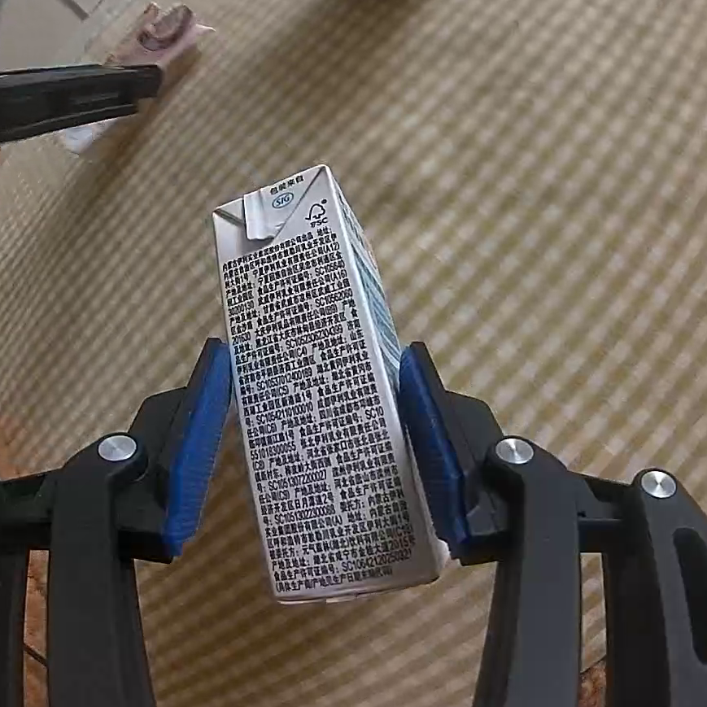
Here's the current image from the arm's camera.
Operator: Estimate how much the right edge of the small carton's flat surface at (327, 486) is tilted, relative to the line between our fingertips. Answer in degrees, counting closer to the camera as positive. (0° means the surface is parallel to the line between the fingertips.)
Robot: 24
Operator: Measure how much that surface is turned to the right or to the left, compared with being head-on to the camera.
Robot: 22 deg left.
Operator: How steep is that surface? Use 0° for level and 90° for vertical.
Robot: 8 deg.
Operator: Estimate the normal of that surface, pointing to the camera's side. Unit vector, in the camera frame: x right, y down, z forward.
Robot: x=-0.33, y=-0.27, z=-0.91
